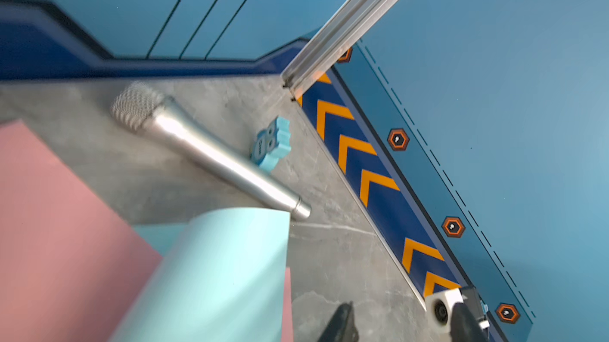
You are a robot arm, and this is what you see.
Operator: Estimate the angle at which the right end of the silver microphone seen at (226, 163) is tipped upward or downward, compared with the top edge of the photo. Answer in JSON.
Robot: {"direction": "down", "degrees": 34}
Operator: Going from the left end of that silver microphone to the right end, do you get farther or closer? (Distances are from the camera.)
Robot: Farther.
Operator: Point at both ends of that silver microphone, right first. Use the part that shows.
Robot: (308, 217) and (120, 93)
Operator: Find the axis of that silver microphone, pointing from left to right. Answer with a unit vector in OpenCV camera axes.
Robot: [0.74, 0.57, 0.37]
